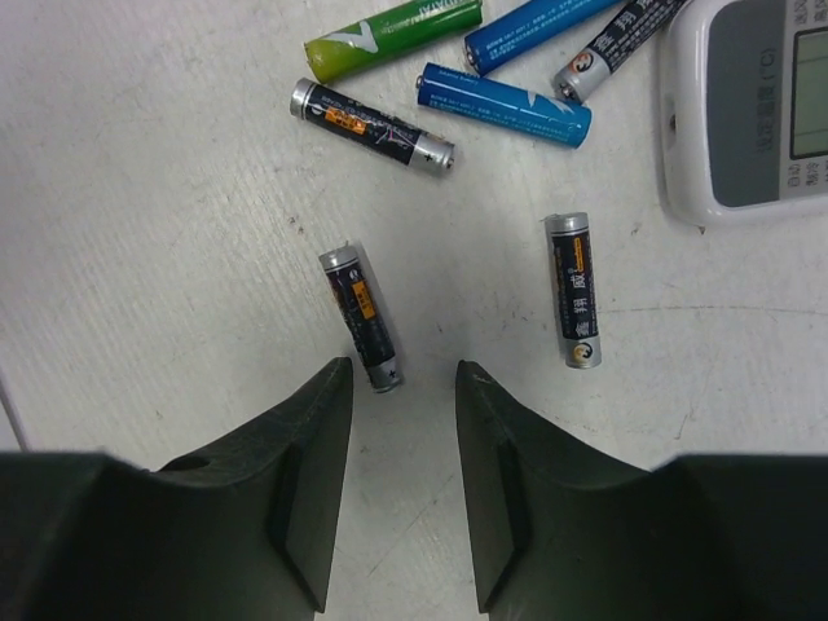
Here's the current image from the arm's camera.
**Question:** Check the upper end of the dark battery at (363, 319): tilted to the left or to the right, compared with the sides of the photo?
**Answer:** Left.

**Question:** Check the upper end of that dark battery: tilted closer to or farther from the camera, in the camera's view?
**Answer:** Closer.

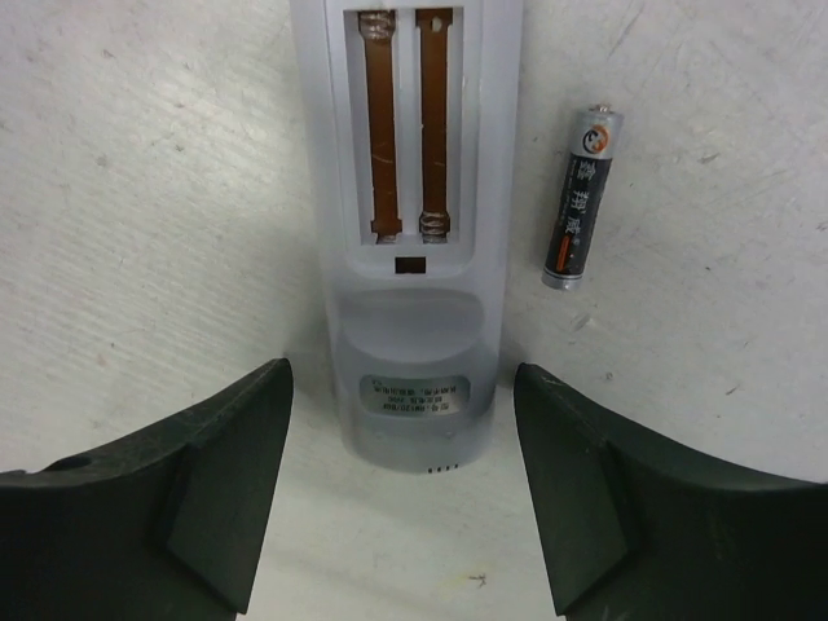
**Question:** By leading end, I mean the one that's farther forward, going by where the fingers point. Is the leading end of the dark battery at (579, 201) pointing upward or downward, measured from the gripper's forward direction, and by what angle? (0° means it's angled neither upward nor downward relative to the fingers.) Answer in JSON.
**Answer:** {"direction": "up", "degrees": 65}

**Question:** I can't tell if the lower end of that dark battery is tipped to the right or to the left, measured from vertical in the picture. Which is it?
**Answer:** Left.

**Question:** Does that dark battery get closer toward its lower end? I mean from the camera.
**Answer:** No.

